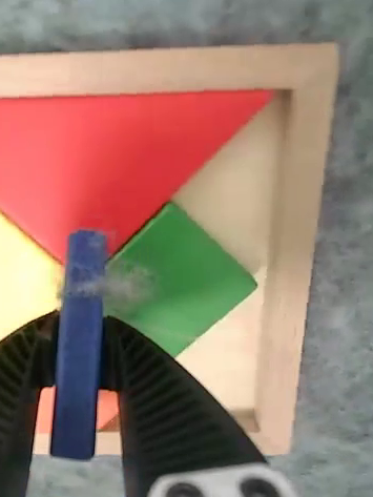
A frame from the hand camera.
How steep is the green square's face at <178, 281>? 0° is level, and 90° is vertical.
3 degrees
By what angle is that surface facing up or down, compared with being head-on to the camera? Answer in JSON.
{"direction": "down", "degrees": 25}
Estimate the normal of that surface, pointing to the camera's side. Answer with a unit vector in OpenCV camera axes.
x=0.12, y=0.35, z=-0.93
